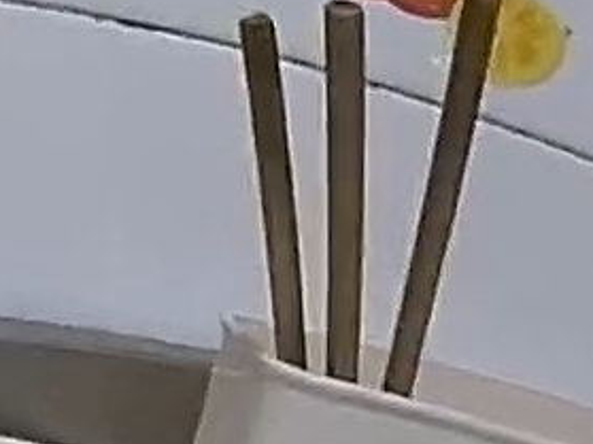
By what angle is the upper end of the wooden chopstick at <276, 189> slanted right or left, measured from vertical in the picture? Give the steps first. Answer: Ends: upper <256, 13>; lower <293, 367>
Result: 6° left
